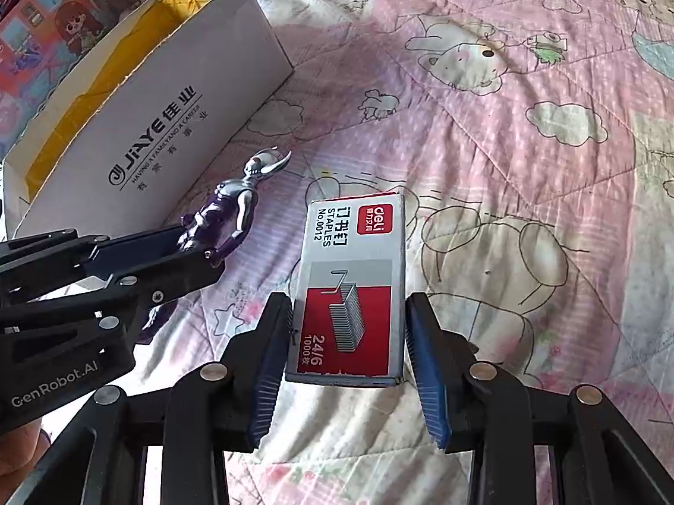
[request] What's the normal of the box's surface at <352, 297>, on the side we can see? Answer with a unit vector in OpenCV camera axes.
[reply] (-0.29, -0.47, -0.83)
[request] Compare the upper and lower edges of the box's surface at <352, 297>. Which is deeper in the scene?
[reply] upper
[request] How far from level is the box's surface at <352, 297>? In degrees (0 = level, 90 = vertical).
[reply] 5°
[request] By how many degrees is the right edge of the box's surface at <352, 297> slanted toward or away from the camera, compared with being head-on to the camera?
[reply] toward by 16°
